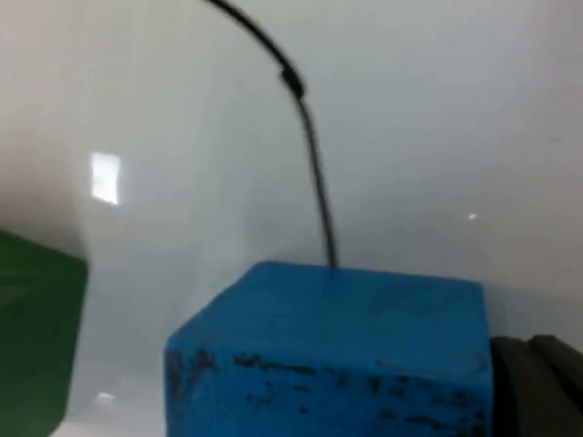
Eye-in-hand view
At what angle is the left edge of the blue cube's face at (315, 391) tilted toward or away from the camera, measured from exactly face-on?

16° away

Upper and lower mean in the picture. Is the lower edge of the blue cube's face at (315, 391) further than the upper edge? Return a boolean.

true

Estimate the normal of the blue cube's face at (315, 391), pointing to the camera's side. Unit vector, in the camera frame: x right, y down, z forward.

[-0.29, 0.15, -0.94]

